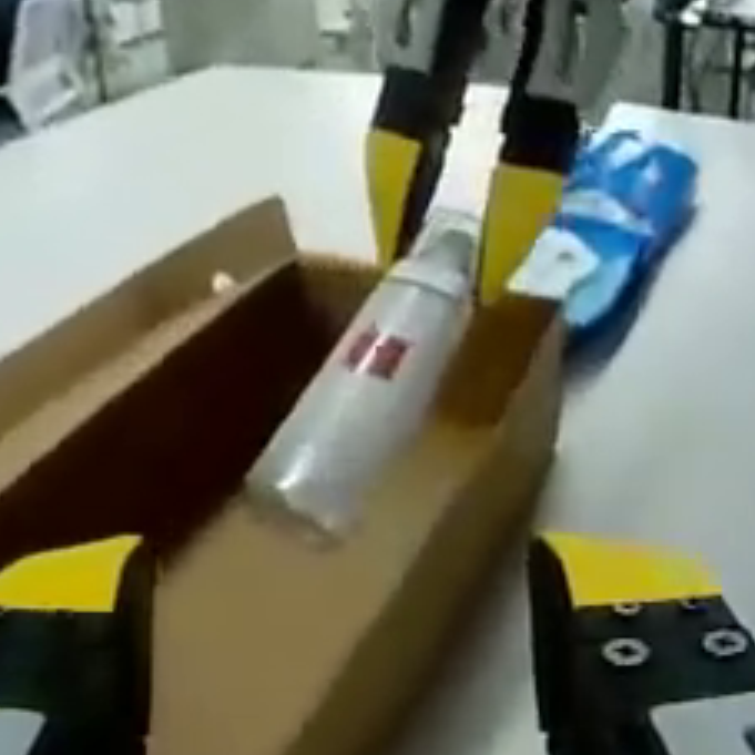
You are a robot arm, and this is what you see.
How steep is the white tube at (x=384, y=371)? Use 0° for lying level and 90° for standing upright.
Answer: 13°
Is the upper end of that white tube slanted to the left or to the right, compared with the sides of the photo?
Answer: to the right
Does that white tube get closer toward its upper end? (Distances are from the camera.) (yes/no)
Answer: no
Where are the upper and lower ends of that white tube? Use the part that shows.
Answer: (x=474, y=220) and (x=291, y=520)
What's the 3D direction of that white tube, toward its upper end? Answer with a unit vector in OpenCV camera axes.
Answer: (0.45, -0.74, 0.51)
